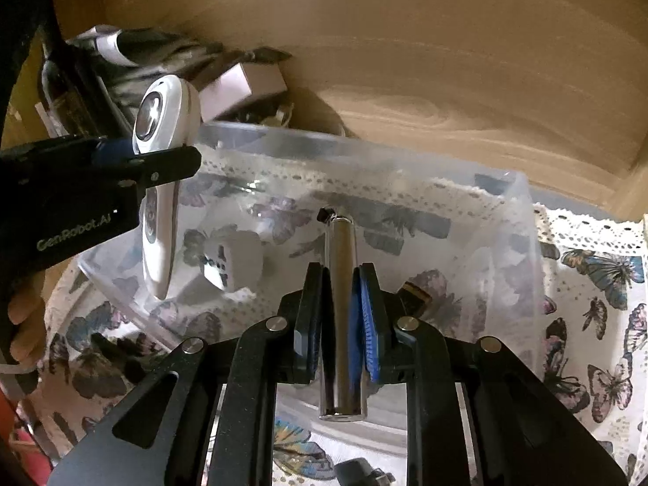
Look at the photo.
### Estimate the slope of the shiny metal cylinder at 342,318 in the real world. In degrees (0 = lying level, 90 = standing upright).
4°

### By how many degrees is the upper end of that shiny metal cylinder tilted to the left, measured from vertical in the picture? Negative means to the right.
0

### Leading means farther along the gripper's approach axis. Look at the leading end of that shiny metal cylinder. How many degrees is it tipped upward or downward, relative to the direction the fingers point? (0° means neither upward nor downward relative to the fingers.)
upward by 37°

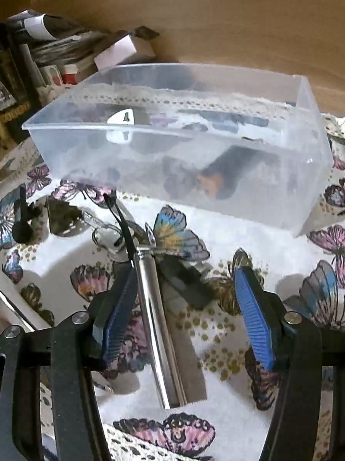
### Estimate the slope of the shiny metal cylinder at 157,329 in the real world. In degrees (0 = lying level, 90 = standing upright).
2°

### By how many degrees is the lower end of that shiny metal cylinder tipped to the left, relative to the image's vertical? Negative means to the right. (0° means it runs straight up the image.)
-10

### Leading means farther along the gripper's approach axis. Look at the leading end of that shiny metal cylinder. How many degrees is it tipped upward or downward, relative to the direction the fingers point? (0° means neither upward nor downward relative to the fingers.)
upward by 37°

